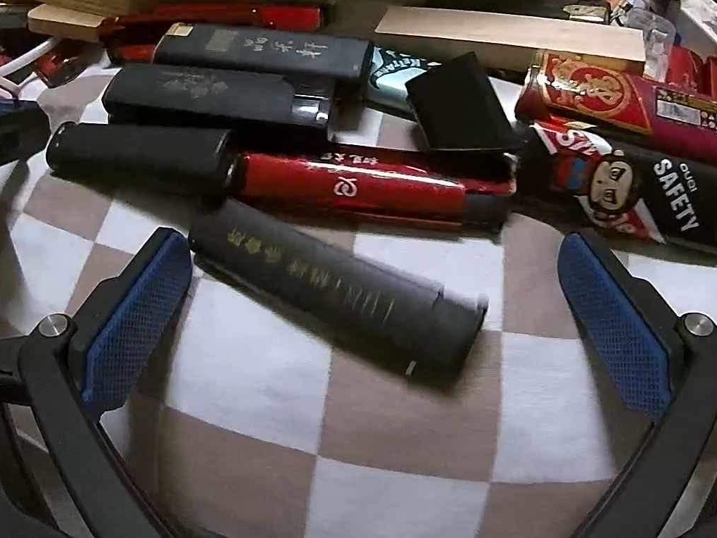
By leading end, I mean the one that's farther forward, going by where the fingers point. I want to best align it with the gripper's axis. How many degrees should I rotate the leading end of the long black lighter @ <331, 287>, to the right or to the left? Turn it right by 66 degrees.
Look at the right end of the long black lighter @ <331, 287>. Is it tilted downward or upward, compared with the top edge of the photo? Down.
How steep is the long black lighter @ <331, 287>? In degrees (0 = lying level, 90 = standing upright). 0 degrees.
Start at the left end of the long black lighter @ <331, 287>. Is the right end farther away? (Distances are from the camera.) No.
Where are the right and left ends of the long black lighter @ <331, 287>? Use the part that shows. <471, 350> and <199, 211>
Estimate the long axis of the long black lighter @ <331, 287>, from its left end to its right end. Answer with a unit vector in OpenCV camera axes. [0.88, 0.43, -0.22]
